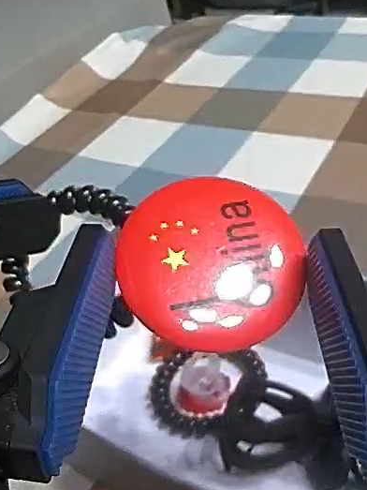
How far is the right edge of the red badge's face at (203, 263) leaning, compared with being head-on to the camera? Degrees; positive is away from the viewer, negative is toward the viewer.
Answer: 3
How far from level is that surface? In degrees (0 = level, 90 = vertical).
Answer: 30 degrees
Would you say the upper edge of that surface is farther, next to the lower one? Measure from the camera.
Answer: Yes
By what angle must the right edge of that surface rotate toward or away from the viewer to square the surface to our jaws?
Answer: Turn it toward the viewer by 4 degrees
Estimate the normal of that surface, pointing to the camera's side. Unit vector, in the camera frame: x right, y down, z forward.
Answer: (0.03, -0.39, -0.92)
